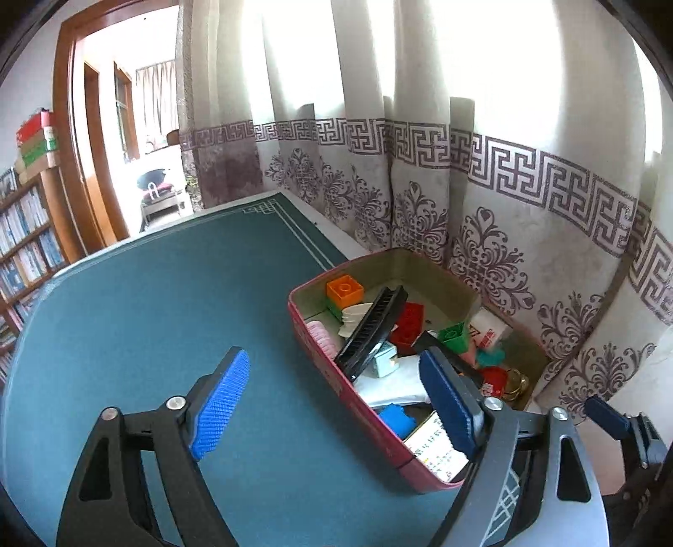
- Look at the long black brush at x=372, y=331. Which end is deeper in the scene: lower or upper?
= Upper.
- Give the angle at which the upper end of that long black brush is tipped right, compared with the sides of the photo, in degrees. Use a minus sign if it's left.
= 33
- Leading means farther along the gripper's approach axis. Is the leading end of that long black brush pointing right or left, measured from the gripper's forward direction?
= Right.
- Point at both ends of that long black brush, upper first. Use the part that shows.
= x=400, y=285 and x=341, y=376
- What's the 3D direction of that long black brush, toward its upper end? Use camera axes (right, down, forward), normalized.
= x=0.55, y=-0.65, z=0.52
